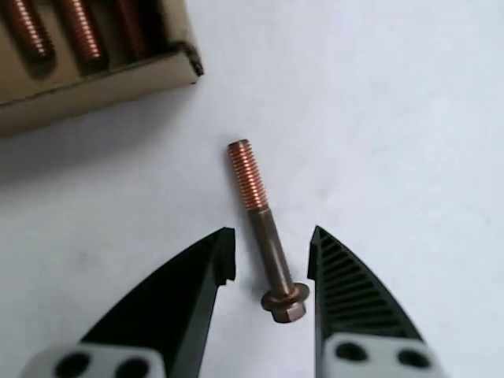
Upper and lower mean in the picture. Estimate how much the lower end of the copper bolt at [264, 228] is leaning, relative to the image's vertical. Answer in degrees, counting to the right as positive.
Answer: 17
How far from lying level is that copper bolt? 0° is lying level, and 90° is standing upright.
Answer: 2°.
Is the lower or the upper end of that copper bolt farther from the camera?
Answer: The lower end.
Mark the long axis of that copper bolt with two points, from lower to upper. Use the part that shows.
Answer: [292, 322] and [238, 141]
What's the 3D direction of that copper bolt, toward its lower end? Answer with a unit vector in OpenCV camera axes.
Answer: [0.28, 0.95, 0.11]
